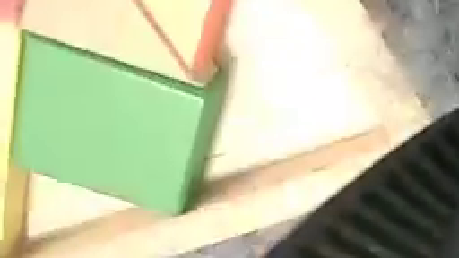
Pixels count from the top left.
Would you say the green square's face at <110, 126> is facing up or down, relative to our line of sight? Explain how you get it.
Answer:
Normal (right, down, forward): x=-0.38, y=0.58, z=-0.72
Result: down
